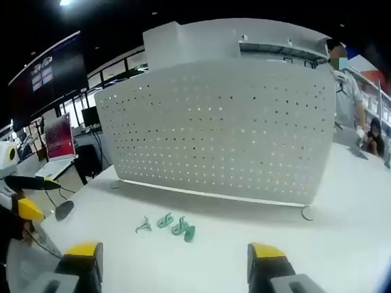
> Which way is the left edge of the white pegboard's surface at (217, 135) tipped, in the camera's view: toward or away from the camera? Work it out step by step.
Normal (right, down, forward): x=-0.30, y=0.36, z=-0.88
Result: away
